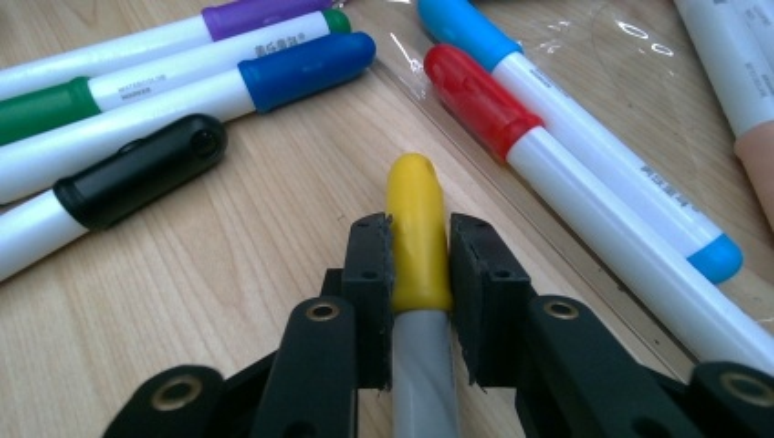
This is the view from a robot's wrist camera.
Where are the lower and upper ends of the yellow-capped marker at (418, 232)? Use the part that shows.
(425, 312) and (411, 153)
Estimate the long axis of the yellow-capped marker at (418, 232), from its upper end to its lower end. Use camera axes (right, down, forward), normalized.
(0.03, 0.84, -0.55)
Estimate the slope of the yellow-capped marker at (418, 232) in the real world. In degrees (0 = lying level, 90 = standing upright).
6°
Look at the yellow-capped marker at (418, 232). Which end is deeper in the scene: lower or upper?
upper
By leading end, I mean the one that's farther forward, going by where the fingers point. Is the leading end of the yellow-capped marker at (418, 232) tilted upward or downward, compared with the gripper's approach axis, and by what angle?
up by 39°
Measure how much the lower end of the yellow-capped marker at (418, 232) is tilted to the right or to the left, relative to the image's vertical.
right by 5°
